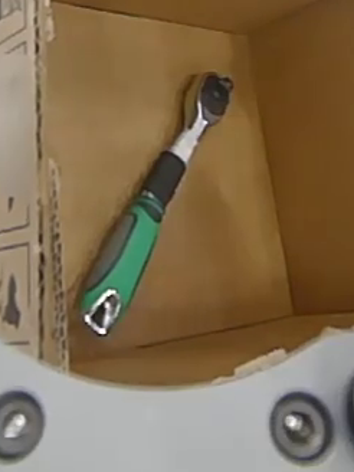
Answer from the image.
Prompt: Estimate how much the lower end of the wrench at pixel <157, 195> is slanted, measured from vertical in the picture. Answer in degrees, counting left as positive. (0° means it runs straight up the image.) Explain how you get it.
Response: Ends: lower <85, 328>; upper <223, 73>
Result: 28

